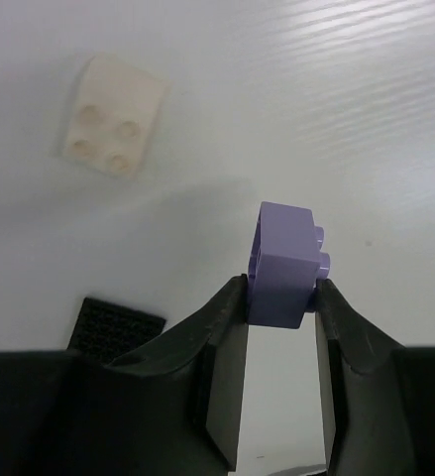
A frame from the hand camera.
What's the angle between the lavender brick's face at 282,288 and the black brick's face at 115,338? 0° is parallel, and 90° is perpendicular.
14°
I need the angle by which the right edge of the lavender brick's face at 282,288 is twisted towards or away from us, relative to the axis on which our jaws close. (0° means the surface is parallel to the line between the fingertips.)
away by 4°
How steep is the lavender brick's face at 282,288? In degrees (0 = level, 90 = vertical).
13°
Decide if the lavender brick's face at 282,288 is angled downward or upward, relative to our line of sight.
down
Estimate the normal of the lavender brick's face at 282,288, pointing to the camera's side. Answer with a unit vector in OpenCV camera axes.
(-0.10, 0.59, -0.80)
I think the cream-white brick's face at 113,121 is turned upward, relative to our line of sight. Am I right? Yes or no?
no
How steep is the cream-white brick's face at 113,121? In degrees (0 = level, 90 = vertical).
1°
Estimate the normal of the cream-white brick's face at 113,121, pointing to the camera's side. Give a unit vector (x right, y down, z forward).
(0.00, 0.41, -0.91)
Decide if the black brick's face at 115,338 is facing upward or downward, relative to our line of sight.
down
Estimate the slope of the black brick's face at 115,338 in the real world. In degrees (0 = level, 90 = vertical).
2°
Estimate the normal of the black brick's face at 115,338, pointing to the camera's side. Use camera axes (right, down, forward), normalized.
(-0.03, 0.38, -0.93)
